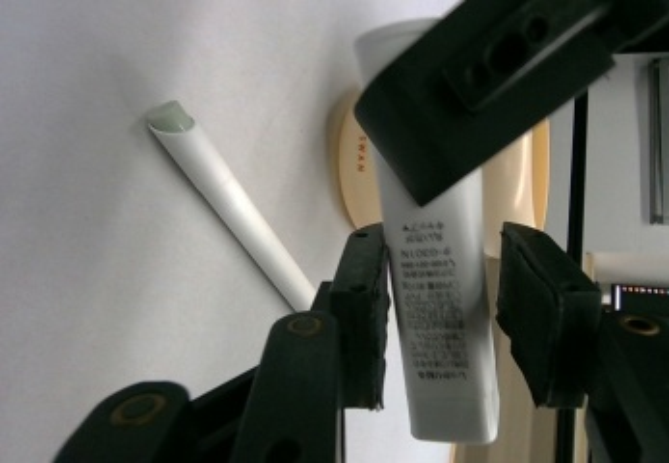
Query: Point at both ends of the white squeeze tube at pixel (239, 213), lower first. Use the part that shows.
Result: (309, 308) and (160, 106)
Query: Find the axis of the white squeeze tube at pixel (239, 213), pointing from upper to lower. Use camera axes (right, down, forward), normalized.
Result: x=0.37, y=0.69, z=0.62
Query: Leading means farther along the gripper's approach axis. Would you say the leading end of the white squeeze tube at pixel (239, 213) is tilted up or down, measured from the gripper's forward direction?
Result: down
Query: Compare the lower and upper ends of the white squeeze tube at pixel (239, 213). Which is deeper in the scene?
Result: lower
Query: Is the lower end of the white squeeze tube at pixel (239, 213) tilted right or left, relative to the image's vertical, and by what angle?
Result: 36 degrees right
